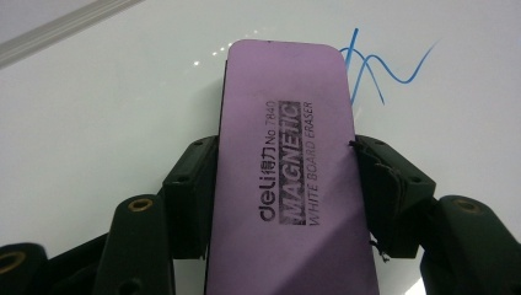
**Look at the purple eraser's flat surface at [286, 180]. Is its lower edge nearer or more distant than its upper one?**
Nearer

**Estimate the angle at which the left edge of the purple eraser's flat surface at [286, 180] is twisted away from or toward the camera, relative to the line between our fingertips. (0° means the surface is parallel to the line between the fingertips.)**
3° toward

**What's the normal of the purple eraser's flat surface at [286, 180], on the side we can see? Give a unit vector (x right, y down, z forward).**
x=0.05, y=-0.41, z=-0.91

